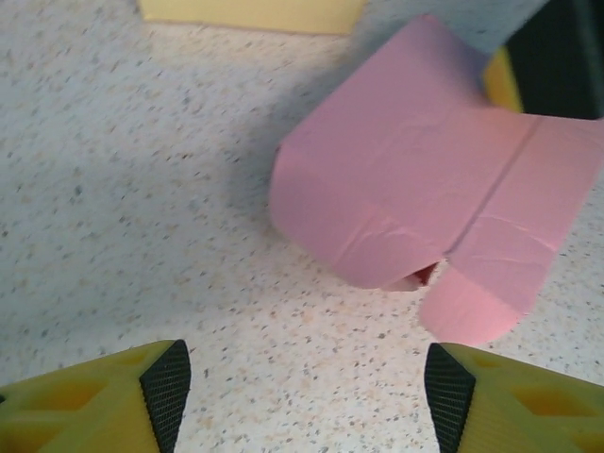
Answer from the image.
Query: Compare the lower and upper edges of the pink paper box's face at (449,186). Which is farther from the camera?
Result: Upper
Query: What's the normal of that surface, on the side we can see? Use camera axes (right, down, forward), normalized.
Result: x=0.04, y=-0.42, z=-0.91
